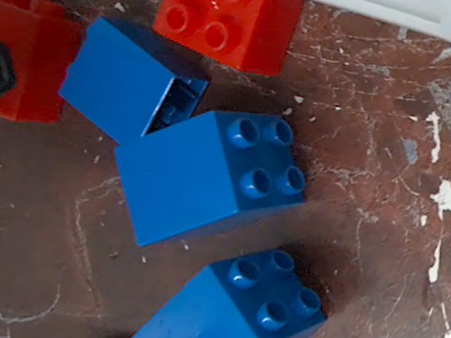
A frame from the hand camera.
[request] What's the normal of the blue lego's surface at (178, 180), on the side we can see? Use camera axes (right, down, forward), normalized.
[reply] [-0.67, 0.03, -0.74]
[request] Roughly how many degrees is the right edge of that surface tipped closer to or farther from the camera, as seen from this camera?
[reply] Closer to the camera by 45°.
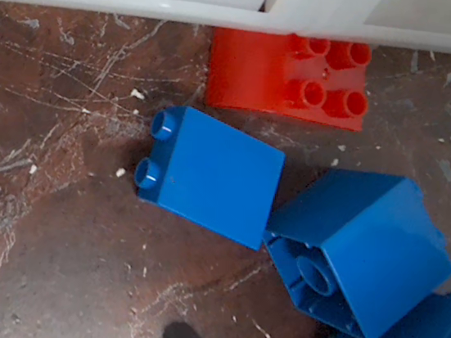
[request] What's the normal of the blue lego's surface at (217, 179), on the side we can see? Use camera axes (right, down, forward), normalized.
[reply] [0.54, 0.06, -0.84]
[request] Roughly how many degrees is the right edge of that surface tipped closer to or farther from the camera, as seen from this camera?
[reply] Farther from the camera by 32°.
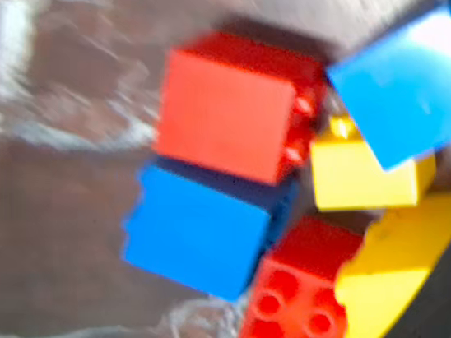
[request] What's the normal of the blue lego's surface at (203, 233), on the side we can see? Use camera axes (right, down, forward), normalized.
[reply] [-0.56, 0.46, -0.69]
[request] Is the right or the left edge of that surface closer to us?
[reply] The right edge.
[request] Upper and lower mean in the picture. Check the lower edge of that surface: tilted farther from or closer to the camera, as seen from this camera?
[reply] Farther from the camera.
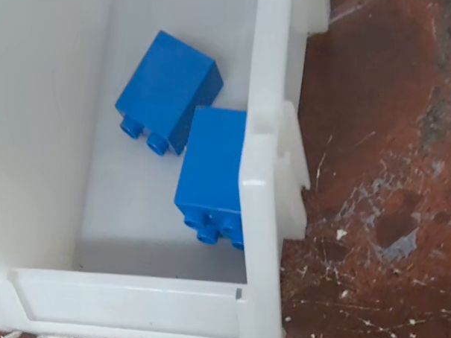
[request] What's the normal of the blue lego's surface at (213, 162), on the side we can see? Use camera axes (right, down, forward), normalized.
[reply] [-0.28, -0.46, -0.84]
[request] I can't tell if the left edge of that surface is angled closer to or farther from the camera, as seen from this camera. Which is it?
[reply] Farther from the camera.
